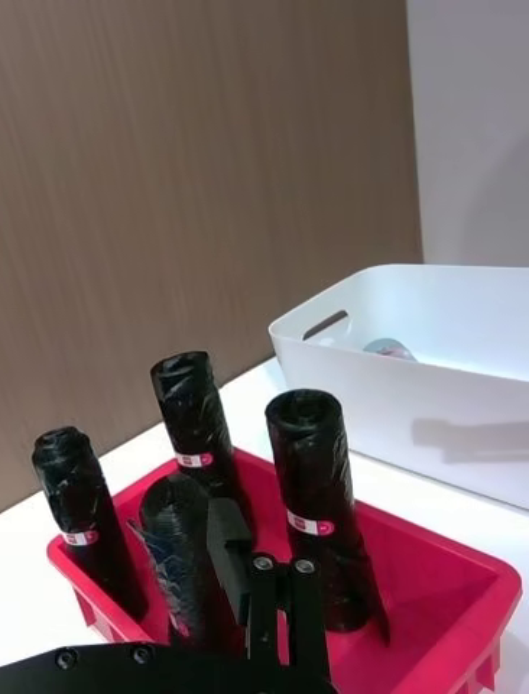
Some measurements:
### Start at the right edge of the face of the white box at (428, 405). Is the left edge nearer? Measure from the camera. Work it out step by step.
Normal (right, down, forward): x=-0.63, y=0.50, z=-0.59
Result: No.

